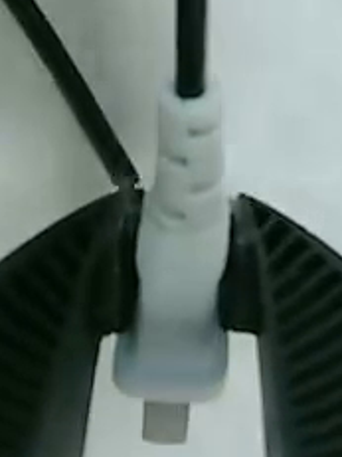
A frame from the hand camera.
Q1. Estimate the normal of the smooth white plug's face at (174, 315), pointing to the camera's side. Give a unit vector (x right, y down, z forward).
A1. x=0.00, y=0.31, z=-0.95

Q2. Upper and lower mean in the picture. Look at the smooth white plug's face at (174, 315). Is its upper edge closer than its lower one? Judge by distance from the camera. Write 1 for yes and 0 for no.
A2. 1

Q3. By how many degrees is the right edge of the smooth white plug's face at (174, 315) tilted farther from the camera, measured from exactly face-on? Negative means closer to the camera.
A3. 1

